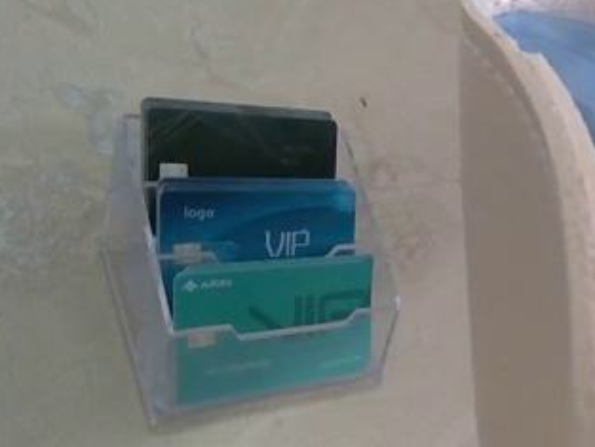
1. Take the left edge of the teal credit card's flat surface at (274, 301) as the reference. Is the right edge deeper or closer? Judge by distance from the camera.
Deeper.
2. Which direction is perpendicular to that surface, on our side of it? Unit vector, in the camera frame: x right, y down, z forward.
(0.43, -0.06, -0.90)
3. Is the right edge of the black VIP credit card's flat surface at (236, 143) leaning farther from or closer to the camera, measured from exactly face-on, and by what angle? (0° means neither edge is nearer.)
Farther by 19 deg.
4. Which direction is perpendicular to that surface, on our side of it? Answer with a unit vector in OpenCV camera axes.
(0.38, 0.01, -0.92)
